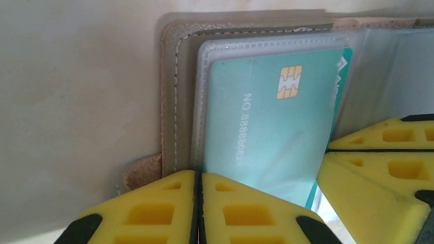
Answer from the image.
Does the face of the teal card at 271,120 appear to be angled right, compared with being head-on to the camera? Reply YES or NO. YES
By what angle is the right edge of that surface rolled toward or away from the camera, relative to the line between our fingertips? 23° away
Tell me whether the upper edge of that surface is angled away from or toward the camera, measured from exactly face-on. Toward
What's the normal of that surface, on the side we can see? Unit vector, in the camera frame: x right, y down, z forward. [0.43, 0.46, -0.77]
